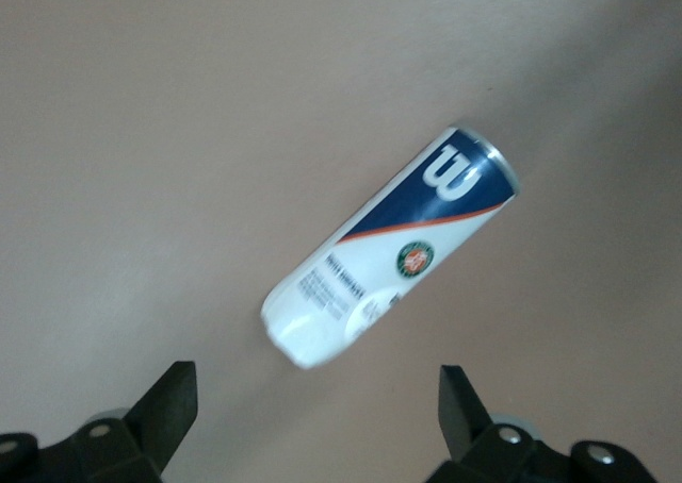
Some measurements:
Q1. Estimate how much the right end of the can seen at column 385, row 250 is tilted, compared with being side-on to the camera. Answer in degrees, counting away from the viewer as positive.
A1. -2

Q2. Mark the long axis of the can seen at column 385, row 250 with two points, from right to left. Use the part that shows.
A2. column 493, row 147 and column 279, row 349

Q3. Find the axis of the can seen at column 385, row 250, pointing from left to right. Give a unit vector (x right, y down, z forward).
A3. (0.72, -0.69, -0.10)

